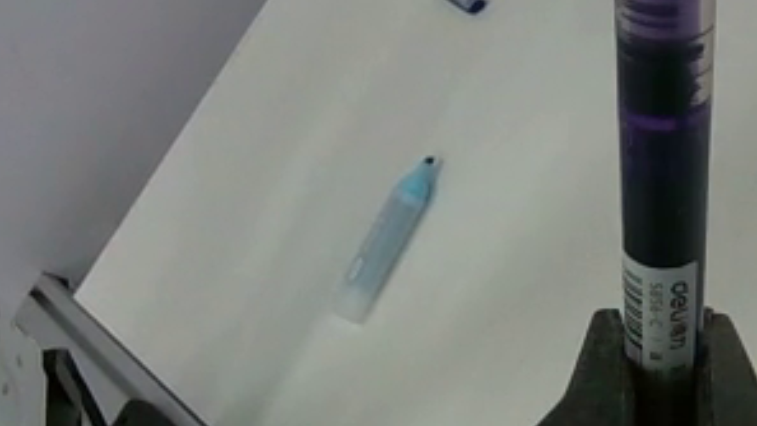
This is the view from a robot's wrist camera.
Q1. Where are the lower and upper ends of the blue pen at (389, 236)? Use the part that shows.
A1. (344, 317) and (433, 157)

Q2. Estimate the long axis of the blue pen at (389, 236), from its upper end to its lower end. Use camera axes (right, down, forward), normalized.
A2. x=-0.47, y=0.88, z=-0.02

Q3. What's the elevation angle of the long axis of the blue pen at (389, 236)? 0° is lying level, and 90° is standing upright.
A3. 1°

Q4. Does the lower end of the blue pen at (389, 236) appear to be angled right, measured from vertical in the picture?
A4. no

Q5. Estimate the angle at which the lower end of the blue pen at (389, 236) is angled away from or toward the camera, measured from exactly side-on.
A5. 0°

